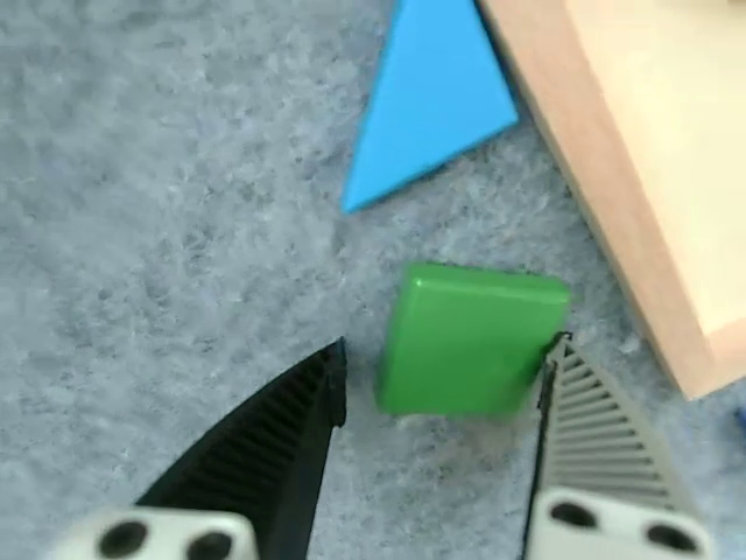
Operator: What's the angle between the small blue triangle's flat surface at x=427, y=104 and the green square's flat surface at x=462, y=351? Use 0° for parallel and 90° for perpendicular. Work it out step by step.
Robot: Normal (right, down, forward): (0.06, 0.46, -0.88)
Other normal: (0.10, 0.50, -0.86)
Result: 3°
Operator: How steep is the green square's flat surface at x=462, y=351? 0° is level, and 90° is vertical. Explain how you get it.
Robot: Normal (right, down, forward): (0.10, 0.50, -0.86)
Up: (0.09, 0.51, -0.85)
Result: 1°
